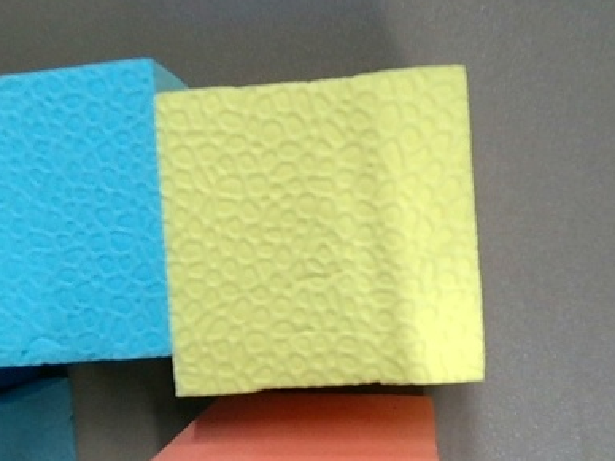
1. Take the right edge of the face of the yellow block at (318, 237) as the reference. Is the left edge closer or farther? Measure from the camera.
farther
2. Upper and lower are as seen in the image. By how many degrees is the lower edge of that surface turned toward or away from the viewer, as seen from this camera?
3 deg toward
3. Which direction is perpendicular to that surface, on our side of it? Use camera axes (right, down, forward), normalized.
x=-0.17, y=-0.07, z=-0.98
